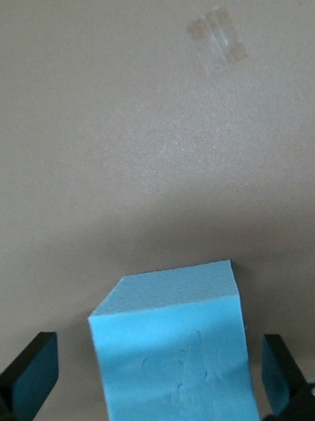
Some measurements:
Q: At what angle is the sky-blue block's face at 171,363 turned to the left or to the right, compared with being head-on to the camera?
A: to the left by 5°
